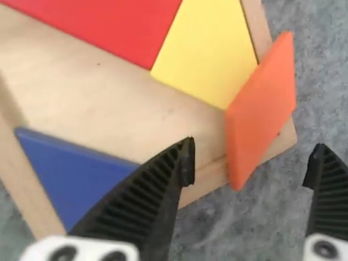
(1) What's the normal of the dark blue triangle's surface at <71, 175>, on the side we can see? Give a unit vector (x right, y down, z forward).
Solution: [0.32, 0.20, -0.92]
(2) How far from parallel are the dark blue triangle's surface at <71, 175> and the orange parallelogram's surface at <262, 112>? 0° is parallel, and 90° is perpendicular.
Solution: 9 degrees
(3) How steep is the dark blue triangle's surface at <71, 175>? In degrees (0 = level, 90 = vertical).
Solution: 2 degrees
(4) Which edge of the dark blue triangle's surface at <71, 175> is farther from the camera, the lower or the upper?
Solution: The lower edge
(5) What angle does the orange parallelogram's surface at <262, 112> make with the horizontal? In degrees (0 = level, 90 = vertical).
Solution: 9 degrees
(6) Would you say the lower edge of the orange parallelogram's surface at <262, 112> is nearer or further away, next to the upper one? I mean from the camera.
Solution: Further away
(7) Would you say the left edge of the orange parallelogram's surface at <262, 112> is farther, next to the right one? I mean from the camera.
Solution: Nope
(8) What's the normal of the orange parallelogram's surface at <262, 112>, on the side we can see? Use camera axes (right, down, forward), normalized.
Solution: [0.45, 0.26, -0.85]
